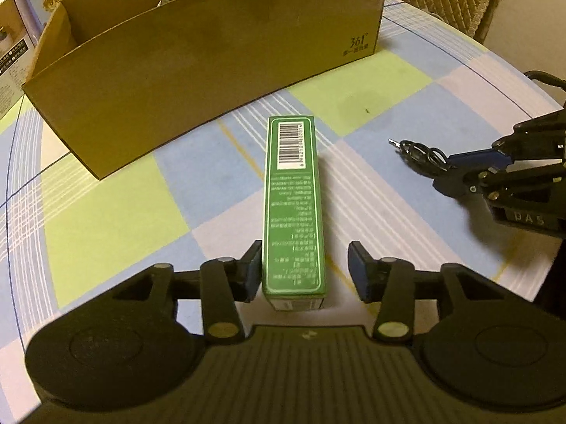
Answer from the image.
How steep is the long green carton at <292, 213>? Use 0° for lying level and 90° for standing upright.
3°
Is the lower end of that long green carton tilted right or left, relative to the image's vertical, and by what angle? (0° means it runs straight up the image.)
right by 3°
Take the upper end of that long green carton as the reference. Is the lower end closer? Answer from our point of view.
yep
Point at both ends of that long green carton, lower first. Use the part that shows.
<298, 311> and <289, 115>
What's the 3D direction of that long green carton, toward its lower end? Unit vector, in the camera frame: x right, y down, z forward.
x=0.02, y=0.88, z=-0.48
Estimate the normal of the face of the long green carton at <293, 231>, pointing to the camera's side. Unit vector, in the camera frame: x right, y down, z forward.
x=-0.09, y=-0.47, z=-0.88
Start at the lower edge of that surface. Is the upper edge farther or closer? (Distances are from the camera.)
farther
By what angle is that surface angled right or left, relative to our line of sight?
left by 3°
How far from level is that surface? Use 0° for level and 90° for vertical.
2°
